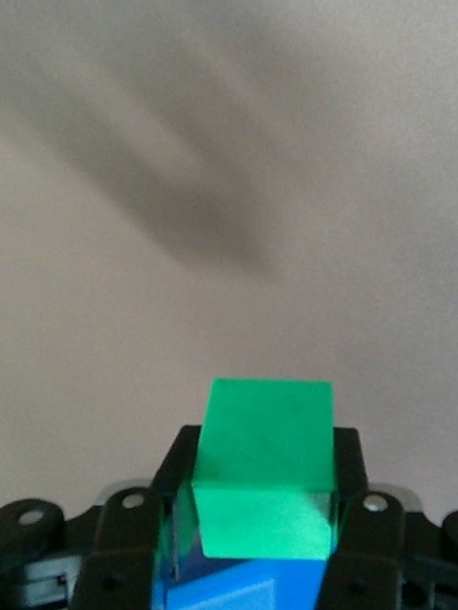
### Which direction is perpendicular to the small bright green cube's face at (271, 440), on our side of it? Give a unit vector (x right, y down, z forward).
[-0.09, -0.81, -0.58]

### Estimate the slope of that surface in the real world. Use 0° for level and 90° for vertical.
89 deg

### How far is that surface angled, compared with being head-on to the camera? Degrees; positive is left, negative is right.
4

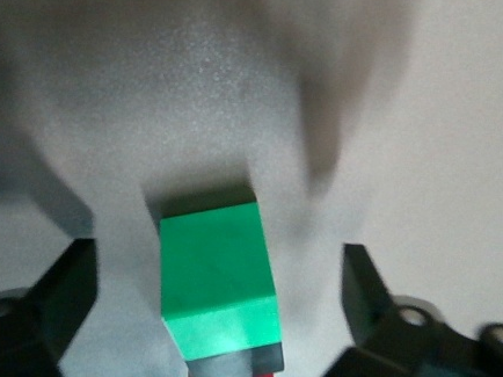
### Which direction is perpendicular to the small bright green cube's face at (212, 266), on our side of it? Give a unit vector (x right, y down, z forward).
[-0.04, -0.60, -0.80]

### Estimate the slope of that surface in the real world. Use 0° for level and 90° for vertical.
89 deg

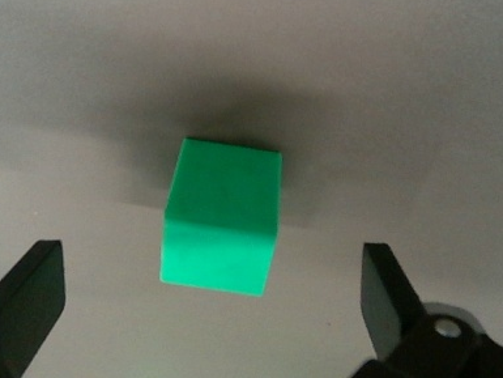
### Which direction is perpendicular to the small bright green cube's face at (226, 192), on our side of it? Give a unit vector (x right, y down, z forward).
[0.11, -0.62, -0.78]

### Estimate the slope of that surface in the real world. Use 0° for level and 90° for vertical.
87 deg

